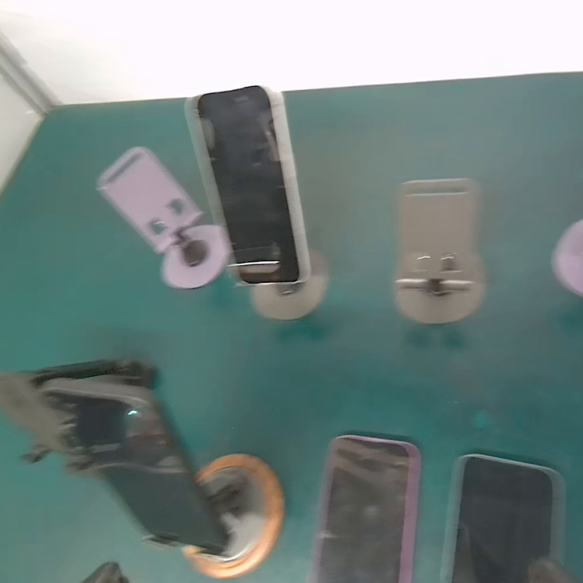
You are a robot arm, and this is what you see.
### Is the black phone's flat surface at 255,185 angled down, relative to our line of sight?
Yes

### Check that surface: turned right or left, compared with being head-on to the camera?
Left

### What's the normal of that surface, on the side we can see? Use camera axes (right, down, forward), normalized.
x=-0.27, y=0.43, z=-0.86

